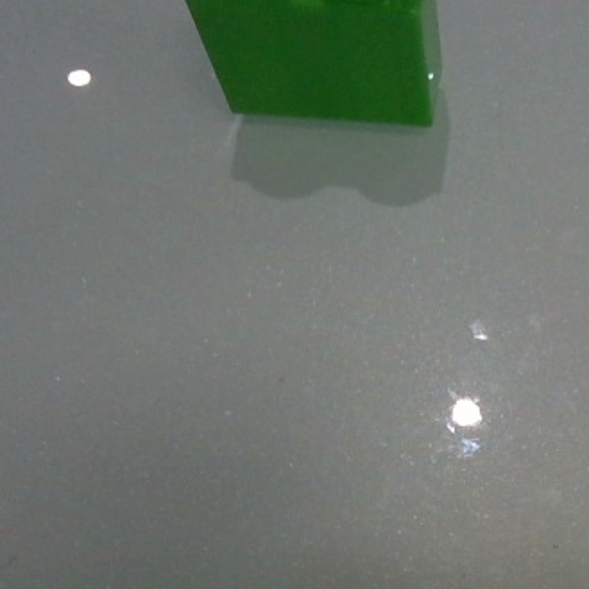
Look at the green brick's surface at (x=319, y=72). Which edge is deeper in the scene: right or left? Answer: left
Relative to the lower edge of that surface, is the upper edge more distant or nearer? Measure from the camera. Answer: nearer
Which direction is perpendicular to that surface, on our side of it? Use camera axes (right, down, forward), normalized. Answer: [-0.19, 0.81, -0.55]
